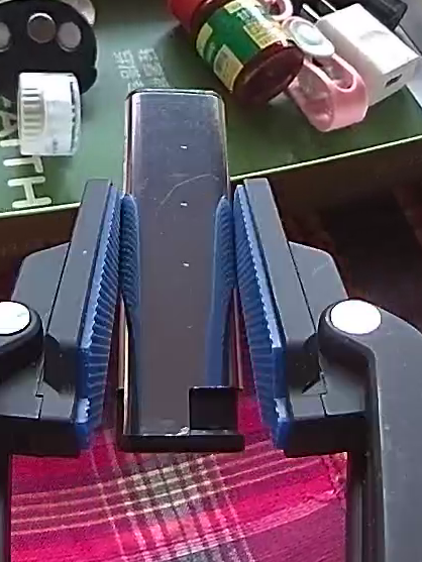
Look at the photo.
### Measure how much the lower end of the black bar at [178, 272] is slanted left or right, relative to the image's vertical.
Right by 1°.

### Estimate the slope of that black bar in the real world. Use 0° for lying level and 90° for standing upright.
2°.

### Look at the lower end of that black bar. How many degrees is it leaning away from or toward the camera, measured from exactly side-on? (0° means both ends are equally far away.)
Toward by 31°.

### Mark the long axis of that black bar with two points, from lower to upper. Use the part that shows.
[182, 452] and [174, 90]

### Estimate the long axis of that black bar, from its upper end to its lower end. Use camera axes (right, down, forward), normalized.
(0.05, 0.89, -0.45)

